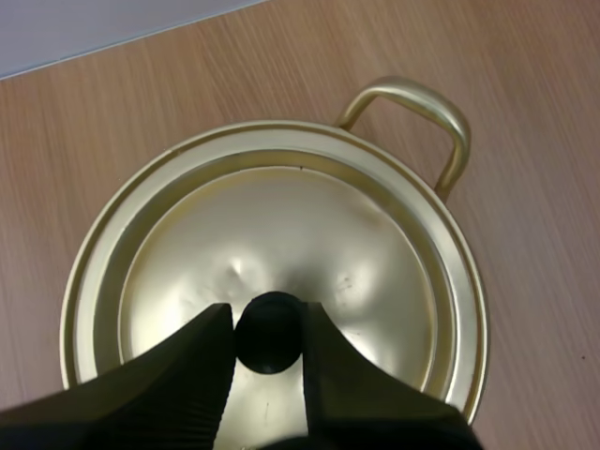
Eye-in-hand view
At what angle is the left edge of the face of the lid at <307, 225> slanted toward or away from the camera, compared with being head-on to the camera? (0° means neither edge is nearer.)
Away by 3°

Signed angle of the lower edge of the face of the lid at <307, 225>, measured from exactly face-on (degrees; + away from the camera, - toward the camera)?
-5

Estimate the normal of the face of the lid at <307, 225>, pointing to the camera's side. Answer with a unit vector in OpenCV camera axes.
x=-0.07, y=-0.08, z=-0.99

